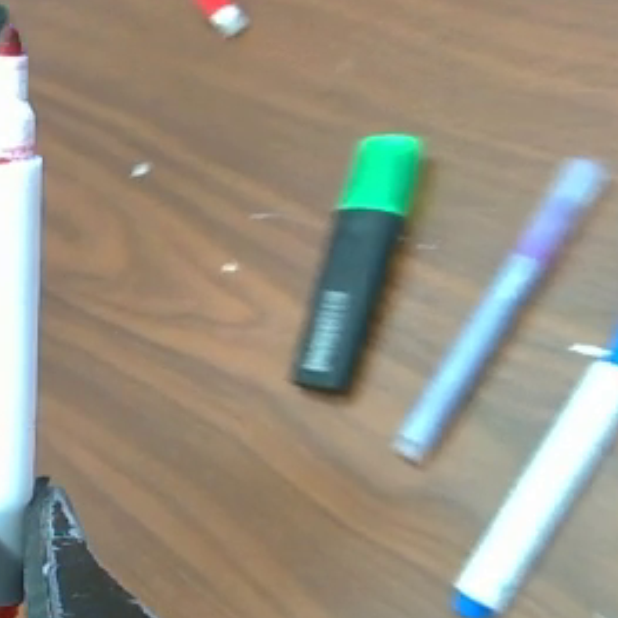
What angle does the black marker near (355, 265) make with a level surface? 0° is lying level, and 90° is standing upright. 2 degrees
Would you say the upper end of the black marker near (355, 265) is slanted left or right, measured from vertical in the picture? right
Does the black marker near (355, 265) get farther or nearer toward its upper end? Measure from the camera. farther
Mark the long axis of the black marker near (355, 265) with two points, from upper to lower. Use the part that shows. (398, 133) and (314, 390)
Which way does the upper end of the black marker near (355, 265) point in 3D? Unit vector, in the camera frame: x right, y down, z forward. [0.28, -0.93, 0.25]
